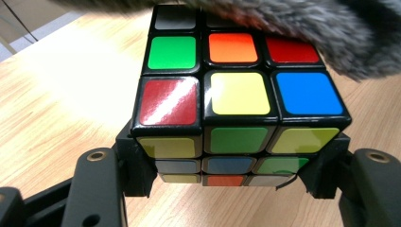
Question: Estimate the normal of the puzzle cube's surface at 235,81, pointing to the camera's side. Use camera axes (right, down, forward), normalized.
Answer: [-0.04, -0.46, -0.89]

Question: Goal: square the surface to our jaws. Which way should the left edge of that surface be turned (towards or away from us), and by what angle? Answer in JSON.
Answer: {"turn": "towards", "degrees": 2}

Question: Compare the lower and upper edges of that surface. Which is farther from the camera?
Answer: The upper edge.

